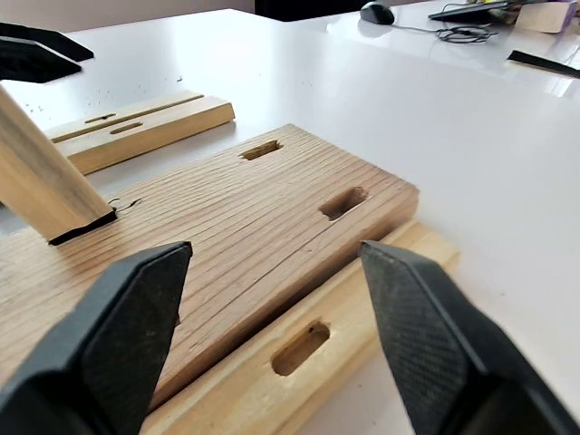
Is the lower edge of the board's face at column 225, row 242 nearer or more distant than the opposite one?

Nearer.

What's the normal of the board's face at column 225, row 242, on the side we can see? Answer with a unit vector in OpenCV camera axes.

[0.00, -0.72, -0.69]

